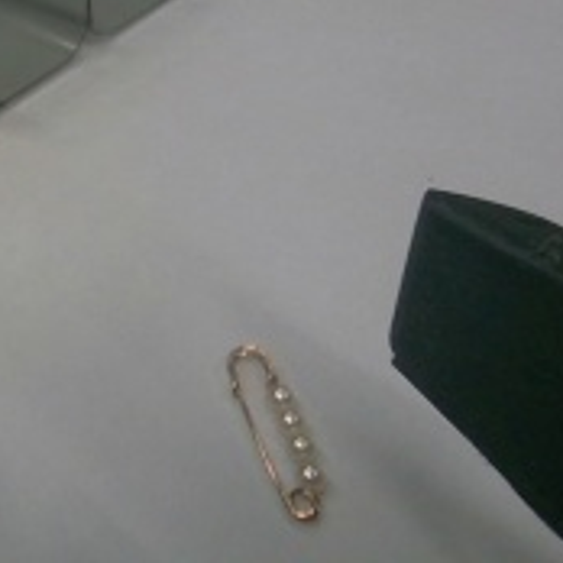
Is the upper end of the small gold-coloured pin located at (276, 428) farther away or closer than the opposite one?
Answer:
Farther away
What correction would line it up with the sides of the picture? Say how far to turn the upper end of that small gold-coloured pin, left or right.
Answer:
Turn it 24 degrees right
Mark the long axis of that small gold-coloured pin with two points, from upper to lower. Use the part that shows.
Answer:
(241, 346) and (316, 519)
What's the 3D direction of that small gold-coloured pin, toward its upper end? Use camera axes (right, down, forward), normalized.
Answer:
x=-0.36, y=-0.75, z=0.55
